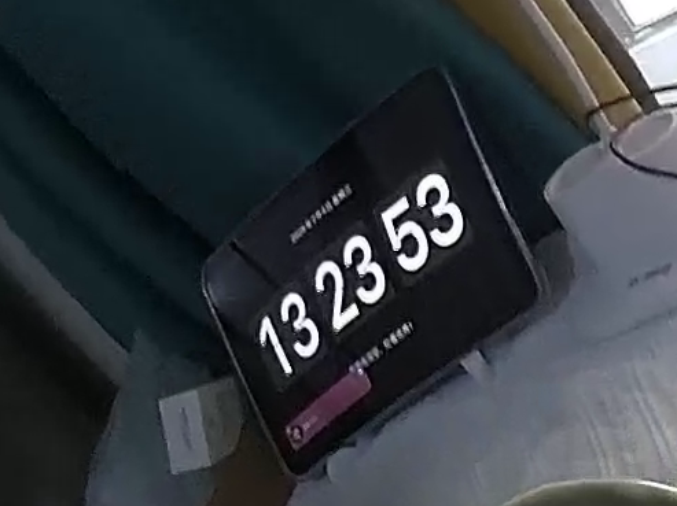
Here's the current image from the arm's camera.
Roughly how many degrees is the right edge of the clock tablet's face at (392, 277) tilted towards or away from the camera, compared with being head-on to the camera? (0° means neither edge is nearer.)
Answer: 33° towards
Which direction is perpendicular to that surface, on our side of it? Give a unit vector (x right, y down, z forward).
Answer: (-0.59, 0.08, -0.80)
